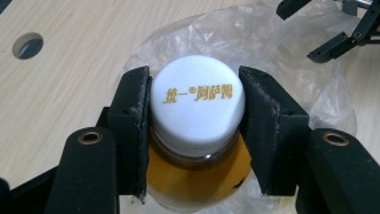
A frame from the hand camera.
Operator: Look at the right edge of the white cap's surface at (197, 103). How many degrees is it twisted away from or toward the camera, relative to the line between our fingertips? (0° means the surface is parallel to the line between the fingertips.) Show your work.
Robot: Normal (right, down, forward): x=0.07, y=-0.43, z=-0.90
Line between the fingertips: x=1.00, y=0.00, z=0.07
Result: 0 degrees
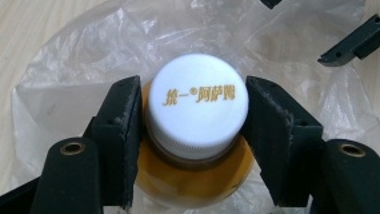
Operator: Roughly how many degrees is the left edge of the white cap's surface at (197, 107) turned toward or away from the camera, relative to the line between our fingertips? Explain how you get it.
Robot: Normal (right, down, forward): x=0.13, y=-0.24, z=-0.96
Line between the fingertips: x=1.00, y=0.00, z=0.07
Result: 3 degrees toward
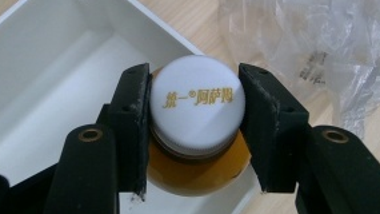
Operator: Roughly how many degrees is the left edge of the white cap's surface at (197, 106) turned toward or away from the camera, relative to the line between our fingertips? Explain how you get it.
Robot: Normal (right, down, forward): x=0.07, y=-0.31, z=-0.95
Line between the fingertips: x=1.00, y=0.00, z=0.07
Result: 0 degrees
